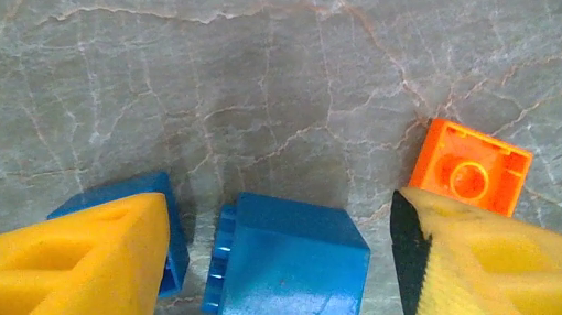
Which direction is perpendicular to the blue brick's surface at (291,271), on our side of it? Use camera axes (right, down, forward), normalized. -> (0.09, 0.19, -0.98)
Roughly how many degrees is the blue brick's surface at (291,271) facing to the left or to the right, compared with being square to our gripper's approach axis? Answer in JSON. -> {"direction": "right", "degrees": 6}
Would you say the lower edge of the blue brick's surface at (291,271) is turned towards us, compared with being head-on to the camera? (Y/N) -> N
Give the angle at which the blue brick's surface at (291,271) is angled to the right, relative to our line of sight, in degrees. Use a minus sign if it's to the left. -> 7
